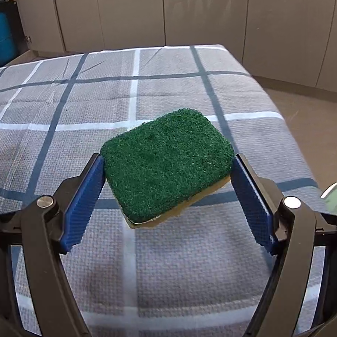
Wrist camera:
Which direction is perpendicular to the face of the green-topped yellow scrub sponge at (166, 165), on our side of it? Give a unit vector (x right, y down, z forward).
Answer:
x=-0.03, y=-0.49, z=-0.87
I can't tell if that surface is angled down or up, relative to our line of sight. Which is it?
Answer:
Up
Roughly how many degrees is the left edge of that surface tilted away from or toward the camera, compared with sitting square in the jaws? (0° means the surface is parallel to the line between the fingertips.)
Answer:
2° away from the camera
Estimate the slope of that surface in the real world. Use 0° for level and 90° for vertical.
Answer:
7°
